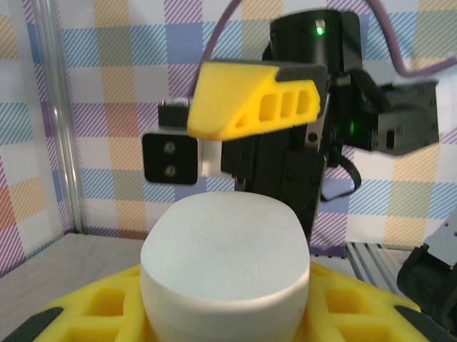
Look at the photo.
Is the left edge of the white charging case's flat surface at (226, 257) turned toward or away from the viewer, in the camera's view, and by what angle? 3 degrees toward the viewer.
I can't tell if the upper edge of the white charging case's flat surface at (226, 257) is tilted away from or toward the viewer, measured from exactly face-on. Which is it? Away from the viewer.
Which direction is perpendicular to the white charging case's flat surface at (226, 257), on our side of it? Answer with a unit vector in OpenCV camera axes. (0.03, -0.96, -0.28)
